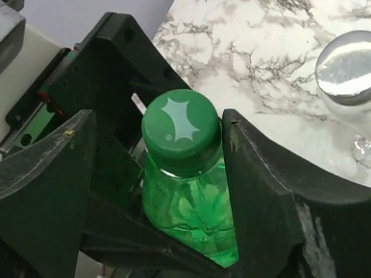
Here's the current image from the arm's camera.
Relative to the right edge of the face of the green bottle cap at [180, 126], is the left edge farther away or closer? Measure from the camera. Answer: Farther away.
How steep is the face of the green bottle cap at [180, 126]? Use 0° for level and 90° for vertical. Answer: 35 degrees.
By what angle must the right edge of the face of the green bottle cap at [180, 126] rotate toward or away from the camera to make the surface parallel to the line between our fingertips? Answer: Turn it away from the camera by 13 degrees.
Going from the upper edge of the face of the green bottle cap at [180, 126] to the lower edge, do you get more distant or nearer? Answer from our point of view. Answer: Nearer.
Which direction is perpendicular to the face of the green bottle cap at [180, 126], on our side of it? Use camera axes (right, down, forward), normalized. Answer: x=-0.21, y=-0.42, z=-0.89
